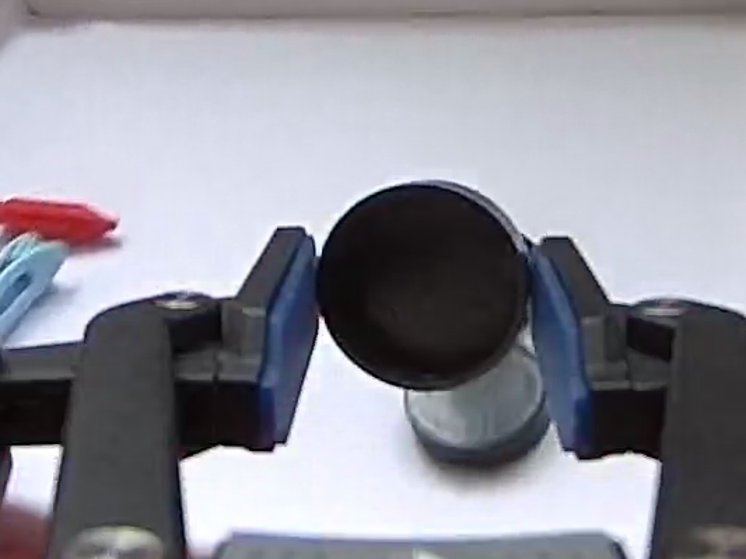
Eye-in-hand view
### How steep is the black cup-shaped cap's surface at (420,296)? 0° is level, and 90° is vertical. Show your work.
Normal (right, down, forward): x=-0.21, y=0.06, z=-0.97
Up: x=-0.19, y=-0.65, z=-0.73
Result: 44°

